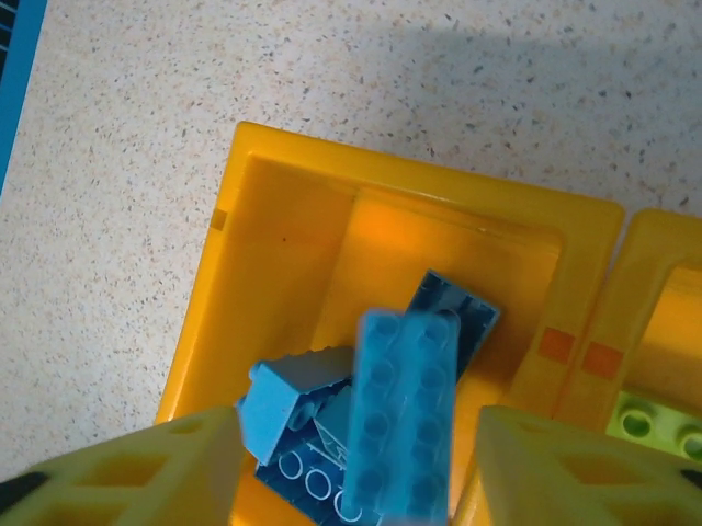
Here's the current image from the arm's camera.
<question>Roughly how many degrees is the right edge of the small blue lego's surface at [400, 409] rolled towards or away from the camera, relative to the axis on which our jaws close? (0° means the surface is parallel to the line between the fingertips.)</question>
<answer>10° towards</answer>
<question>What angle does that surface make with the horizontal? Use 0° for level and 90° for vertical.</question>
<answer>21°</answer>
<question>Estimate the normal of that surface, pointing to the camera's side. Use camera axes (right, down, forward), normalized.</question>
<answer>(-0.18, -0.29, -0.94)</answer>
